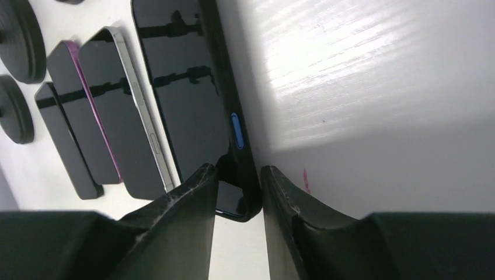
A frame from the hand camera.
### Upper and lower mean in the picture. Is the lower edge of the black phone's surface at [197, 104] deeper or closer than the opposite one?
Deeper.

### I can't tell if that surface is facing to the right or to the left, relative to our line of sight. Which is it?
Left.

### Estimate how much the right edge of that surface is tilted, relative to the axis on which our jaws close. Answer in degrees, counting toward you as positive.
38

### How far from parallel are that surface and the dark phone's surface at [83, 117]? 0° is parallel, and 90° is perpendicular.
4°.

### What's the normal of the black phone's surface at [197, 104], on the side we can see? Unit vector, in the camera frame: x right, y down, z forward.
(-0.60, 0.28, -0.75)

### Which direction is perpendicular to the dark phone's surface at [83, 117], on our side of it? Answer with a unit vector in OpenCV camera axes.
(-0.55, 0.31, -0.77)

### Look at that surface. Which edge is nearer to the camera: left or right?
Right.

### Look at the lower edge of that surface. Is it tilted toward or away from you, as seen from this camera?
Away.

